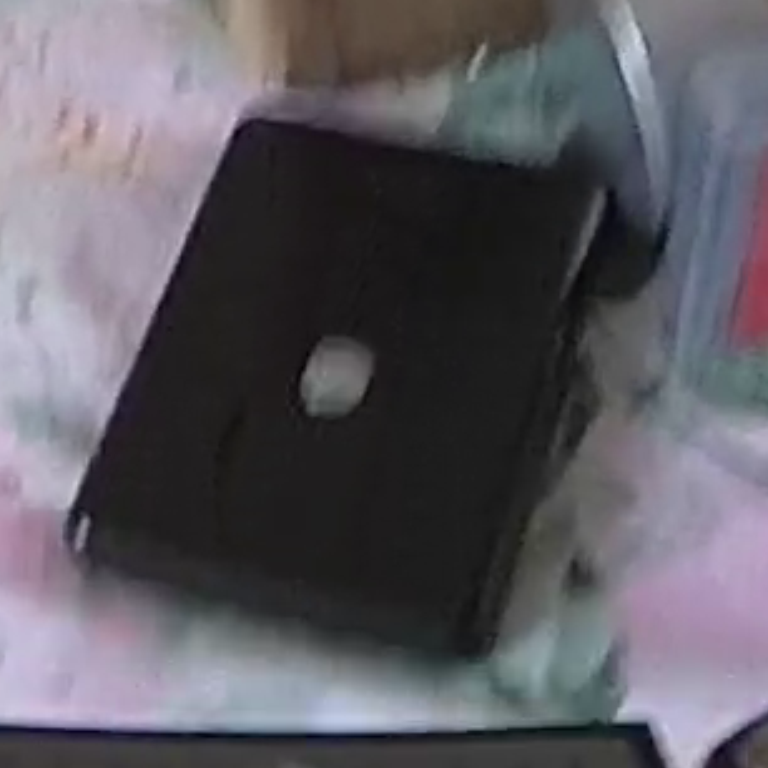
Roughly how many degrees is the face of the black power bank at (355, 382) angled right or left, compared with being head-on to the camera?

left by 6°

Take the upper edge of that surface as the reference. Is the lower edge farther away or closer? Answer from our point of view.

closer

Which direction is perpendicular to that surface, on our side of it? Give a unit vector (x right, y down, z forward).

x=-0.09, y=-0.47, z=-0.88

